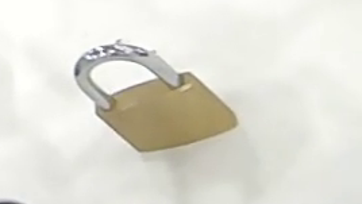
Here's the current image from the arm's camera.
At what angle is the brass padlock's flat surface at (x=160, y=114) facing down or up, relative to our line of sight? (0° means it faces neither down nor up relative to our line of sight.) Down by 33 deg
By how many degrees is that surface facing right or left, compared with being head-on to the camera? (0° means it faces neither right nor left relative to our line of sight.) Left by 11 deg
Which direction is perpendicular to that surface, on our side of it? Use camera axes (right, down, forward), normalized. x=-0.13, y=0.53, z=-0.84
